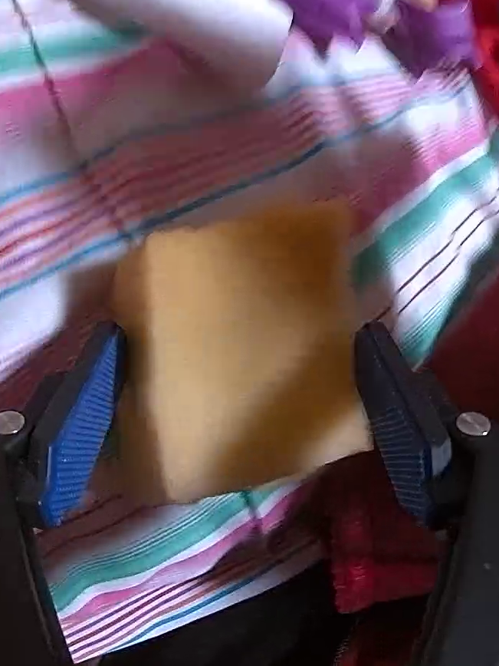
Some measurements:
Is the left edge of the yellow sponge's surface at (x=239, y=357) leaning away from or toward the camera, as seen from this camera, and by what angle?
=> 16° toward the camera
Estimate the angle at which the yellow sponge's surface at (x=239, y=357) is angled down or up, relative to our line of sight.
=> 1° up
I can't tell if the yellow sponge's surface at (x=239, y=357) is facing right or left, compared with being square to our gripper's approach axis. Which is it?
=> Right
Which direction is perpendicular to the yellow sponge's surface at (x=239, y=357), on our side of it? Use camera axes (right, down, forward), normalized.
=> x=0.29, y=-0.07, z=-0.96
